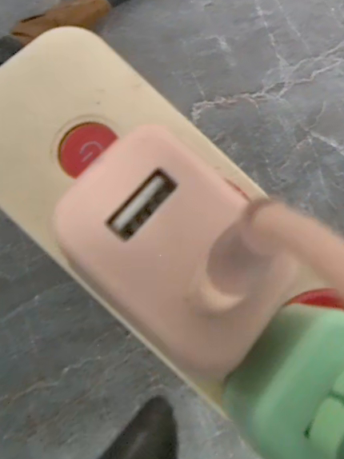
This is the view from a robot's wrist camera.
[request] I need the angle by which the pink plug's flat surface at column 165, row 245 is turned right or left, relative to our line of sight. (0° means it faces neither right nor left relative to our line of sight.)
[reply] 0°.
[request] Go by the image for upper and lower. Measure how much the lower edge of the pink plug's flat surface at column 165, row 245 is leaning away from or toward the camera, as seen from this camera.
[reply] 7° toward.
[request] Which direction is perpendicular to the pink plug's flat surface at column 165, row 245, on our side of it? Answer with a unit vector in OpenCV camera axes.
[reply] [0.02, -0.15, -0.99]
